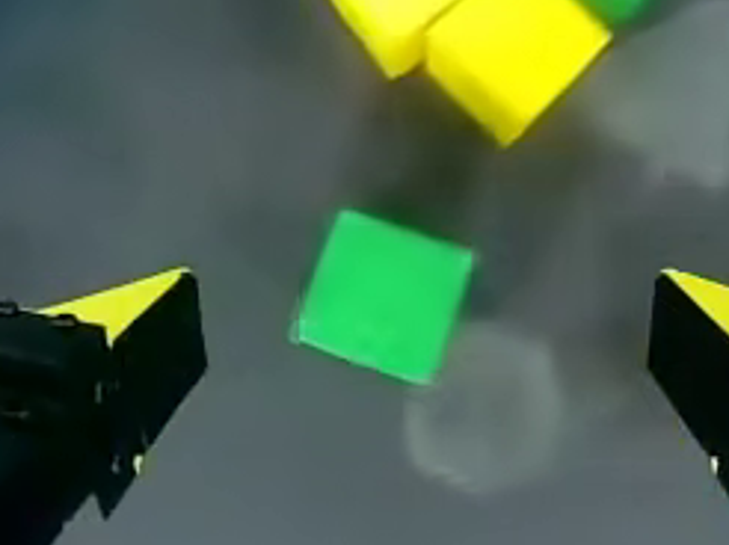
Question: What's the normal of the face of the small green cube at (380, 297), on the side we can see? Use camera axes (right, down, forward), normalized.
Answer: [-0.12, 0.02, -0.99]

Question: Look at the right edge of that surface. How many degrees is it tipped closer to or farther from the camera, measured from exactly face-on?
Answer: 5° closer

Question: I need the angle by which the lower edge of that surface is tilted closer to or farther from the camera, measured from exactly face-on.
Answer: 3° farther

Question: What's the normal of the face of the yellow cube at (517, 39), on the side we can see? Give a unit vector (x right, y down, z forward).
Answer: [-0.11, 0.07, -0.99]

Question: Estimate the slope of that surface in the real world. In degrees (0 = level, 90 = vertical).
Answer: 3°

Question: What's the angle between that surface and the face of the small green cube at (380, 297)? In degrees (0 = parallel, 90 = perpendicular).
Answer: 3°

